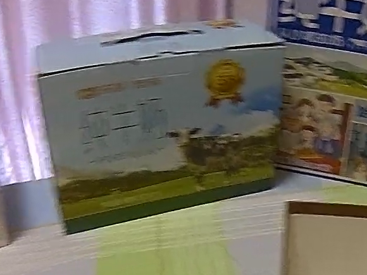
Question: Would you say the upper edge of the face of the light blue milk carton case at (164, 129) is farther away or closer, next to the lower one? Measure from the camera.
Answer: closer

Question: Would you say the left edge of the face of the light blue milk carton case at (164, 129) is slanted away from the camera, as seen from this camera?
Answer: no

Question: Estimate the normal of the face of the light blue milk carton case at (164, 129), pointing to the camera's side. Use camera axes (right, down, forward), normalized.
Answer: [0.29, 0.43, -0.85]

